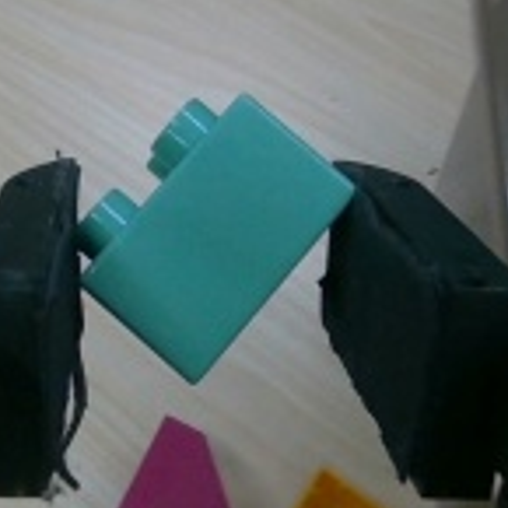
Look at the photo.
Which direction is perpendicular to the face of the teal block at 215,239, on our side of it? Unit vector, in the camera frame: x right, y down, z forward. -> [0.09, -0.03, -1.00]
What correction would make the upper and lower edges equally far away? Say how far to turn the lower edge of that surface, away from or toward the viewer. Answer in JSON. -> {"turn": "away", "degrees": 3}
